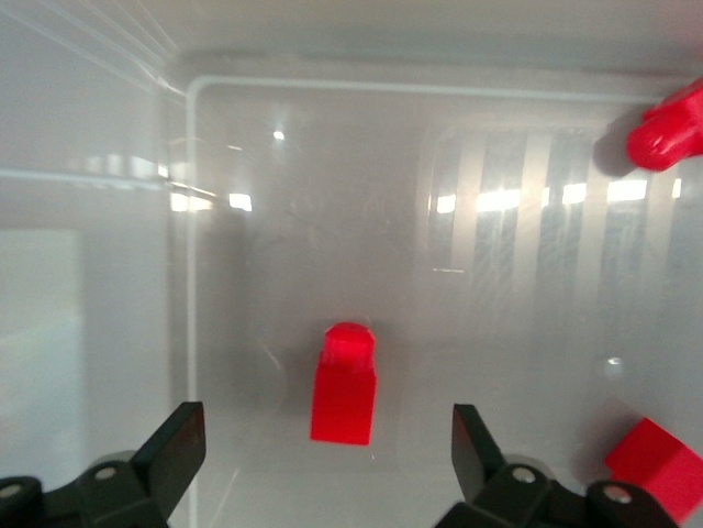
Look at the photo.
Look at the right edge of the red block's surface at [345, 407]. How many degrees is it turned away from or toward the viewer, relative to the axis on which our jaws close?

1° toward

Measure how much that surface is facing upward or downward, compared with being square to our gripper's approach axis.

2° up

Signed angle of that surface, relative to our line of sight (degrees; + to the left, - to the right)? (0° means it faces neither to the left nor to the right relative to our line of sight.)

2

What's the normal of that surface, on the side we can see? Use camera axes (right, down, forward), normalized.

x=-0.03, y=0.05, z=-1.00

